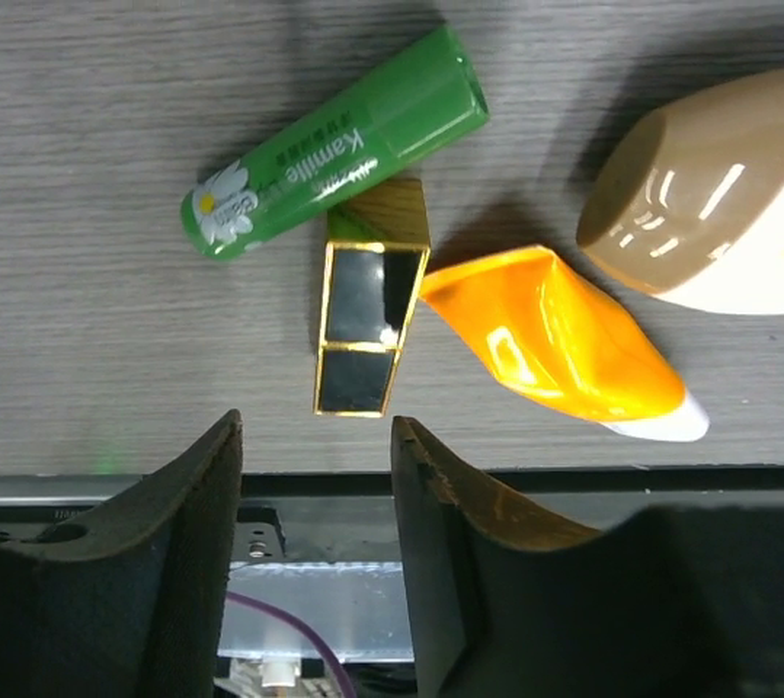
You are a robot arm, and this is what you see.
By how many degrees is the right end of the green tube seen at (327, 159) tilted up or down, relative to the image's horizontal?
32° up
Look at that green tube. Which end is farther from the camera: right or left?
The left end
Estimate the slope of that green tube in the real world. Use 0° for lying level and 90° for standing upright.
1°
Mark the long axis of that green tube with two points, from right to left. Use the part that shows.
(473, 70) and (193, 242)
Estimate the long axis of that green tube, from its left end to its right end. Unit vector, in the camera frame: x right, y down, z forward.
(0.86, -0.36, -0.36)
